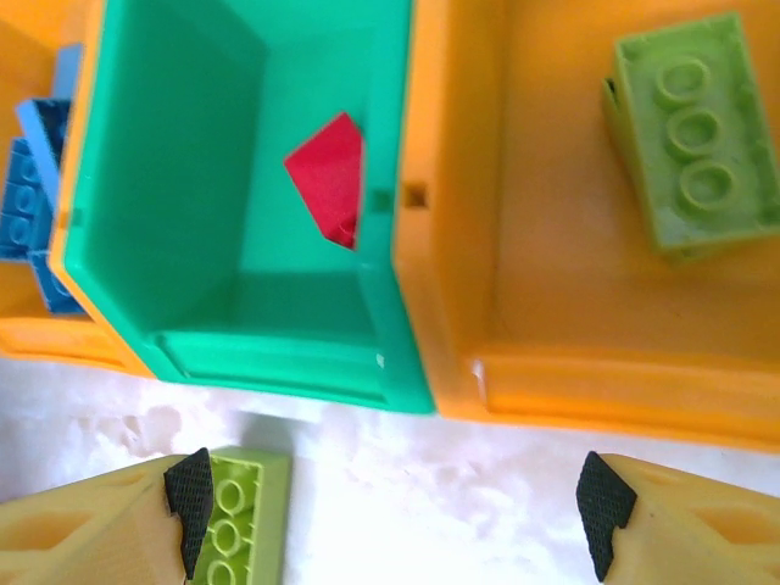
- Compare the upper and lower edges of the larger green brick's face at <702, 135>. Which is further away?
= Upper
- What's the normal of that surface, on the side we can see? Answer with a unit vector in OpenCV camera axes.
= (-0.29, -0.15, -0.95)
